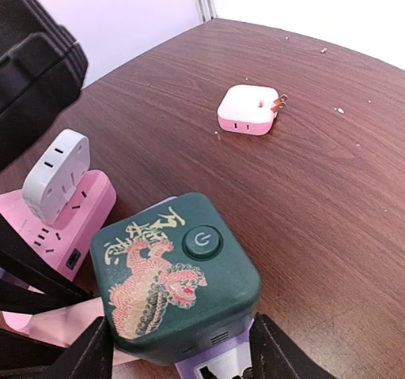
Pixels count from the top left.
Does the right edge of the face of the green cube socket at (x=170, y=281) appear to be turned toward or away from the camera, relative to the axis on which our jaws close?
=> Toward.
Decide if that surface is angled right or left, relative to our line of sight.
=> Left.
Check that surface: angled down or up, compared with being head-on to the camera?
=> Up.
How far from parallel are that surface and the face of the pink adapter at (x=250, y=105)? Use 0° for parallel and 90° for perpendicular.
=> 5°.
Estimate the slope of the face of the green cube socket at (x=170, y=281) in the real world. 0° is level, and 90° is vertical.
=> 5°.
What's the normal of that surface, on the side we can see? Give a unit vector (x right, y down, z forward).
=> (-0.11, -0.64, -0.76)
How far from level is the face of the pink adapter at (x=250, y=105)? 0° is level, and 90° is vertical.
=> 2°.
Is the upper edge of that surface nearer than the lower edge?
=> No.
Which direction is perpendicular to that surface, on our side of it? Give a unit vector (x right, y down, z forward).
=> (-0.15, -0.58, -0.80)
